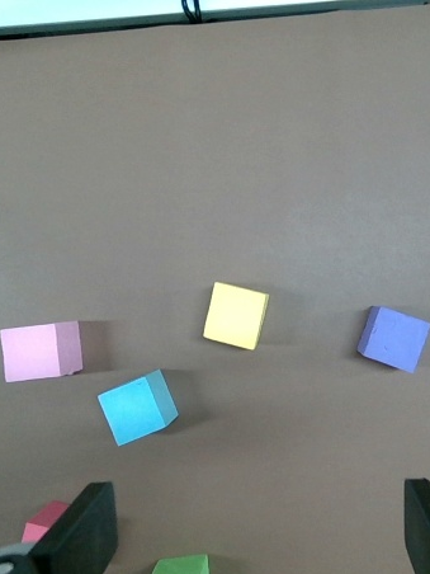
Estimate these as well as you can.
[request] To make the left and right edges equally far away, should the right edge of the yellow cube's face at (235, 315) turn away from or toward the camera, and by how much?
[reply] Turn it away from the camera by 8°
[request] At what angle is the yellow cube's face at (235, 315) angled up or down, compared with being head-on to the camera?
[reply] Down by 3°
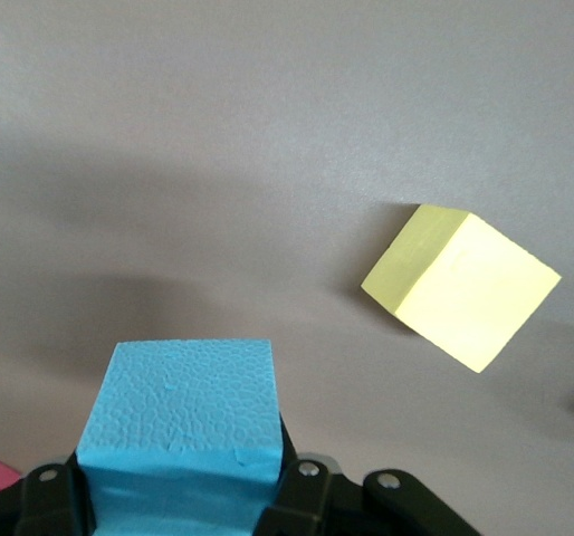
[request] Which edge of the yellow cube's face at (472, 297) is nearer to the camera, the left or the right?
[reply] Left
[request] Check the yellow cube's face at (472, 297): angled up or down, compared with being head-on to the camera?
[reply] Down
